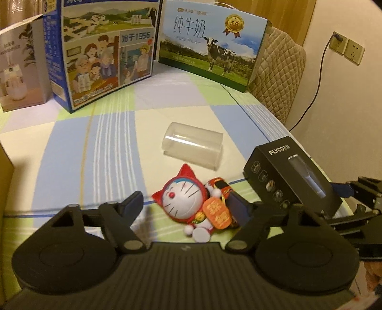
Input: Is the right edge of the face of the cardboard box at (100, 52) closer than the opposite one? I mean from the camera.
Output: no
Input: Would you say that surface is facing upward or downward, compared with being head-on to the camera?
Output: down
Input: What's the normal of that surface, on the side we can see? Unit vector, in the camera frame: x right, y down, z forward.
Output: [0.83, 0.49, -0.26]
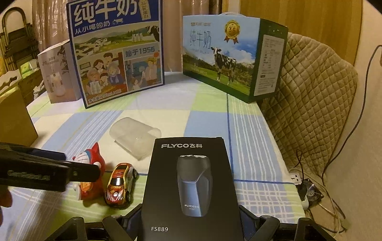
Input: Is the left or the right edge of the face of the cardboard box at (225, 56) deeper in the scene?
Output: left
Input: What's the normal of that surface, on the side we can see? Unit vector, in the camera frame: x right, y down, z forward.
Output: [-0.81, 0.28, -0.51]
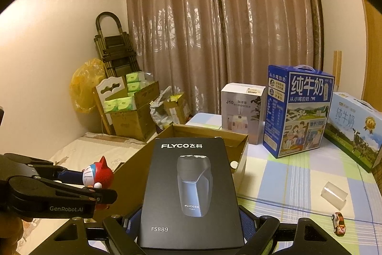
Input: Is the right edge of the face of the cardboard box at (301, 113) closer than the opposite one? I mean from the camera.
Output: no
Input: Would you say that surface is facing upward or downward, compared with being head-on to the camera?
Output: down
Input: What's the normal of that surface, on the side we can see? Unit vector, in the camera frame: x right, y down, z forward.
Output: [0.20, 0.41, -0.89]
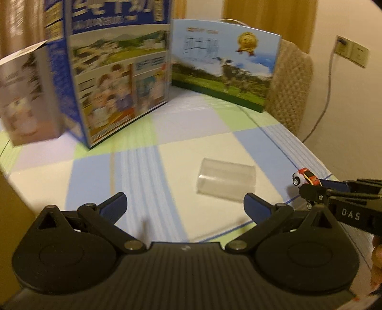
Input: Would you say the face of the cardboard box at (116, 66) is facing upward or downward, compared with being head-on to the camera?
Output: down
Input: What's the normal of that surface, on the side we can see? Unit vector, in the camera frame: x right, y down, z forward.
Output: [0.85, 0.41, -0.34]
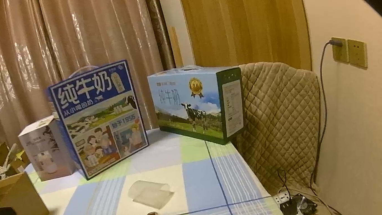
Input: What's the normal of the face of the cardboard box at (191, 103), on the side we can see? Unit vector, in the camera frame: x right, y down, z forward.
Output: [-0.64, 0.29, -0.71]
